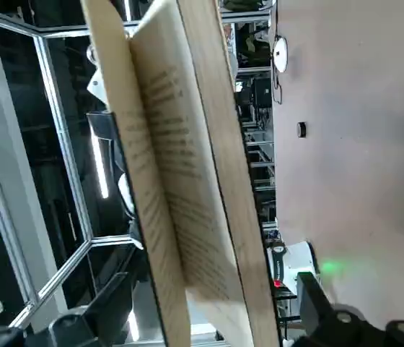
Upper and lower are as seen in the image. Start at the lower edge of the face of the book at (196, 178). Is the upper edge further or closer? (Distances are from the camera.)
Closer.

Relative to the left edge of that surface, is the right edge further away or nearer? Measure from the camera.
Nearer.

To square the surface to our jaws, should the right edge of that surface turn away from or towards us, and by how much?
Turn it 53 degrees away from us.

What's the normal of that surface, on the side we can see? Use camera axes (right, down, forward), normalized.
[-0.85, 0.27, -0.45]

